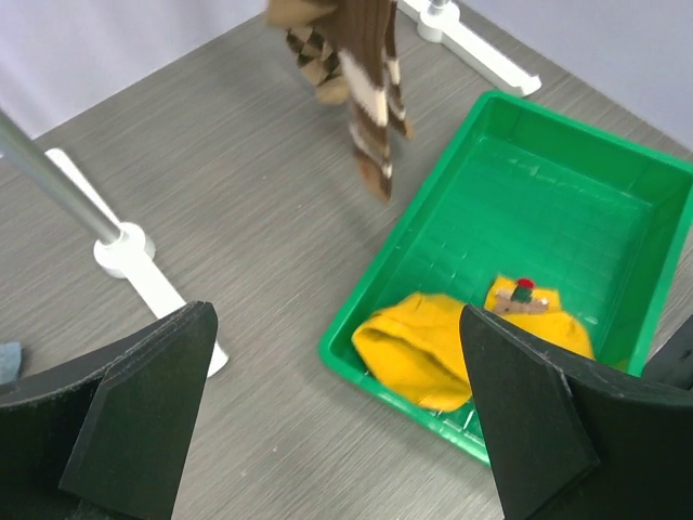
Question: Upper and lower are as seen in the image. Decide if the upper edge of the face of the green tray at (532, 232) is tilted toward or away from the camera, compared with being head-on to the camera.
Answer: Away.

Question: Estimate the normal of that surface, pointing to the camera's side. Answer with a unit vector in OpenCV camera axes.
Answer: [-0.04, -0.42, -0.90]

